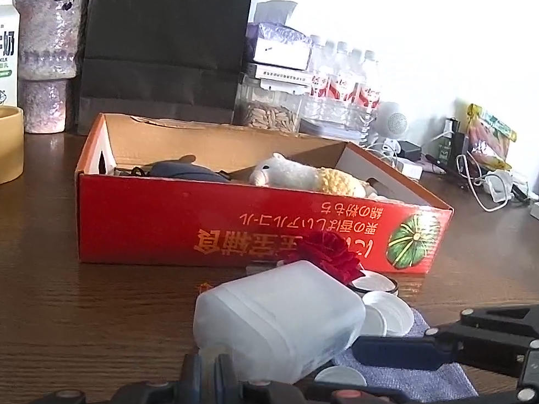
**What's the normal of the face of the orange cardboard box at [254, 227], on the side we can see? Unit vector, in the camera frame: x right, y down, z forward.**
(0.29, 0.43, -0.86)

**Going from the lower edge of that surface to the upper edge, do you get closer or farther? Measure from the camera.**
closer

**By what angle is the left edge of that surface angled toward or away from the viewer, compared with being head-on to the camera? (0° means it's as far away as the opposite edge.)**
17 degrees toward the viewer

